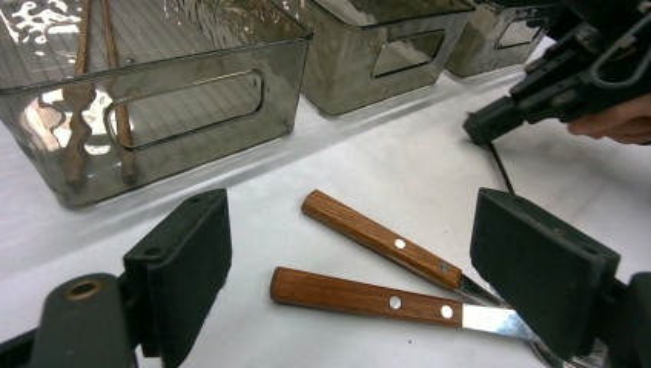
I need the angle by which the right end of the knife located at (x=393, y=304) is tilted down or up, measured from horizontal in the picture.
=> 10° down
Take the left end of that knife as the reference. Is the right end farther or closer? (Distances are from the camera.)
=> farther
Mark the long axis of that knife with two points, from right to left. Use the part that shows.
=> (x=539, y=328) and (x=271, y=283)
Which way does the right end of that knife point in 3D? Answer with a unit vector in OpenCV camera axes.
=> [0.98, 0.19, 0.08]
